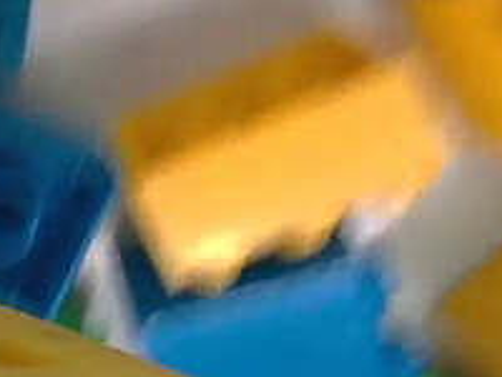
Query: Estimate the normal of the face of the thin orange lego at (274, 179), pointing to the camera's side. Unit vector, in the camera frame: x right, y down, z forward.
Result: (0.22, 0.35, -0.91)
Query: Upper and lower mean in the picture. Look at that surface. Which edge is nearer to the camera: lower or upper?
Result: upper
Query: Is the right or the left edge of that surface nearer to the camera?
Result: left
